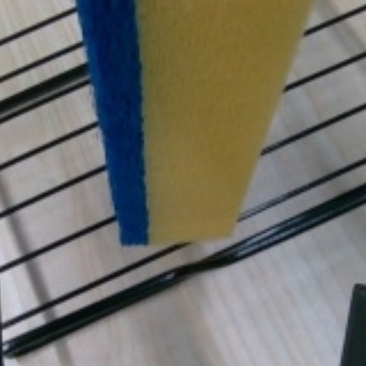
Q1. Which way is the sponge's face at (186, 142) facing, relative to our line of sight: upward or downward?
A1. down

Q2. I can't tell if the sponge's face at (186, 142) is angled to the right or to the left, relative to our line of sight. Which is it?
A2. right

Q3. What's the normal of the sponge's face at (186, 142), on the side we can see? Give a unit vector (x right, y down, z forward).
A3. (0.12, 0.84, -0.53)

